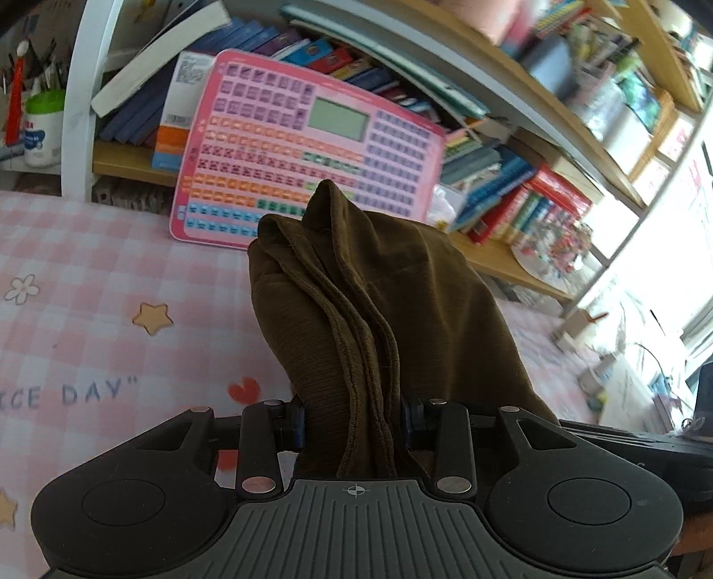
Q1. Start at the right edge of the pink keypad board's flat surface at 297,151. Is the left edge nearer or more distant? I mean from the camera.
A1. nearer

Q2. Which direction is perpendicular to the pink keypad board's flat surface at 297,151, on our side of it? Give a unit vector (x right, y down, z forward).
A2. (0.44, 0.29, -0.85)

